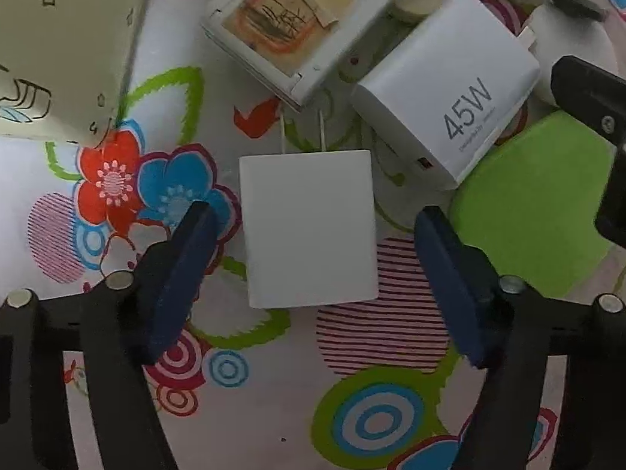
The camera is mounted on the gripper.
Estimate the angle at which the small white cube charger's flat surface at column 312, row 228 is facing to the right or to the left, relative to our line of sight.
right by 2°

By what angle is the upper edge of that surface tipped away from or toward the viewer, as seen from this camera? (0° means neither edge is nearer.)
toward by 5°

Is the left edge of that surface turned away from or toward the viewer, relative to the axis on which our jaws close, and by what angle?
toward by 2°

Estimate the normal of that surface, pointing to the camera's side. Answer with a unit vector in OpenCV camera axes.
x=0.04, y=0.10, z=-0.99

